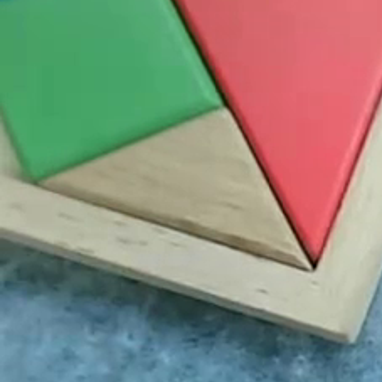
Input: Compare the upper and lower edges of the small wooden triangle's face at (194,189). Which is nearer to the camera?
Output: lower
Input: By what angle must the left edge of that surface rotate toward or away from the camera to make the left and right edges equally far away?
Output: turn it 18° toward the camera
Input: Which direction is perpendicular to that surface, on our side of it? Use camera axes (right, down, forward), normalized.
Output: x=-0.28, y=-0.37, z=-0.88
